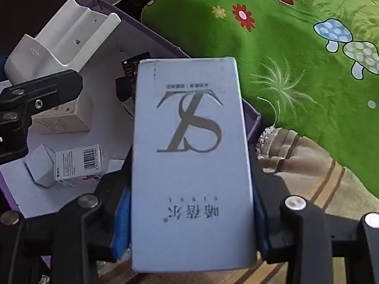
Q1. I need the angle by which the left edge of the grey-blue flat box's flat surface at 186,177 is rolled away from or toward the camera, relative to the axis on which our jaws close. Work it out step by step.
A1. Normal (right, down, forward): (-0.03, -0.31, -0.95)
Line between the fingertips: (1.00, 0.00, -0.01)
Result: 1 degree away

